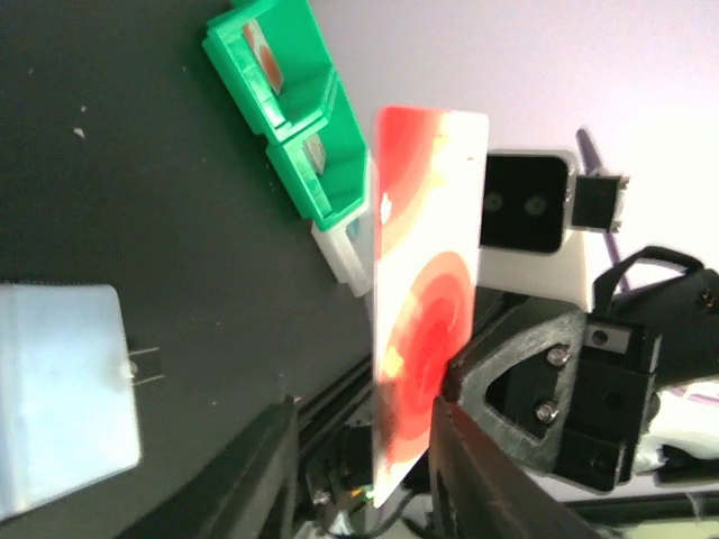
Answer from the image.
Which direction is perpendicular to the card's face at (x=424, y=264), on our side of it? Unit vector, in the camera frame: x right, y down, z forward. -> (0.79, 0.18, -0.59)
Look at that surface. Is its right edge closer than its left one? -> No
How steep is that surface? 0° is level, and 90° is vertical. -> 30 deg
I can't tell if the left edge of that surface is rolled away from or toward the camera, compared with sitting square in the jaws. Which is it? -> Toward
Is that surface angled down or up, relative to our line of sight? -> Down
